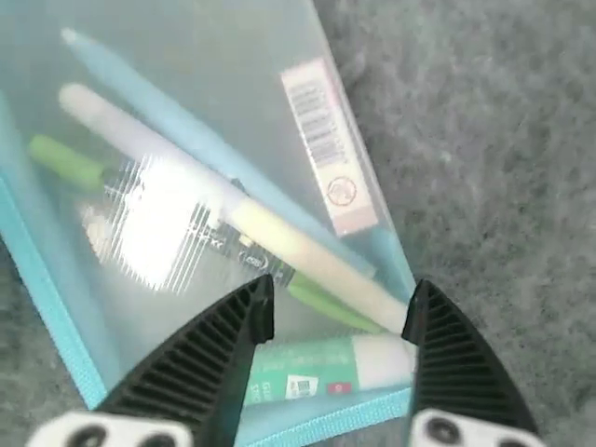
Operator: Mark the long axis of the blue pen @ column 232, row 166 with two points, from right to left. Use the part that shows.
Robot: column 373, row 274 and column 60, row 33
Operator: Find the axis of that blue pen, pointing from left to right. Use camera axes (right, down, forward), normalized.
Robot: [0.79, 0.61, 0.08]
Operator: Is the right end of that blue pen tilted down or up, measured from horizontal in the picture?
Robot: down
